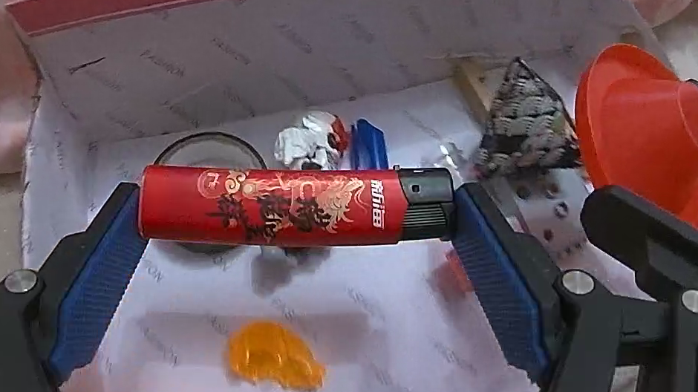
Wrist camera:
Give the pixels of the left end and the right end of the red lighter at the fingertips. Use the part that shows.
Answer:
(138, 202) and (455, 205)
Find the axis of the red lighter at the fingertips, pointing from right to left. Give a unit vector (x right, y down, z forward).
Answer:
(-0.98, 0.01, -0.18)
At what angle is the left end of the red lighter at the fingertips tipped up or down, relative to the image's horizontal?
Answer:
0 degrees
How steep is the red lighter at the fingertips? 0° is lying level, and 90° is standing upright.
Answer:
2 degrees
